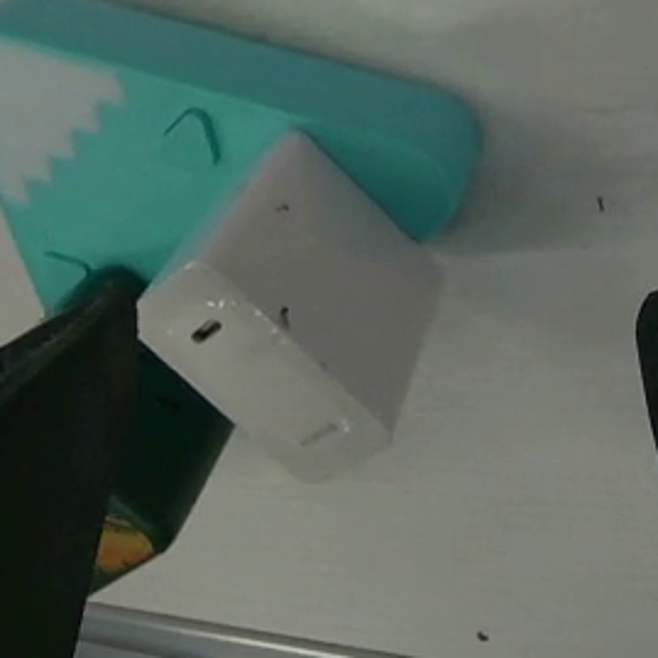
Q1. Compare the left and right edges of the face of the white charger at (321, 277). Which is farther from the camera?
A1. right

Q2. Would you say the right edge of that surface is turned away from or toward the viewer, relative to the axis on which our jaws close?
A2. away

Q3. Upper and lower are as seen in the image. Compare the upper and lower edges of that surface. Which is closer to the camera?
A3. lower

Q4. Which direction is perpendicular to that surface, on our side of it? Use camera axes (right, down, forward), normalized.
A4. x=0.63, y=-0.39, z=-0.68

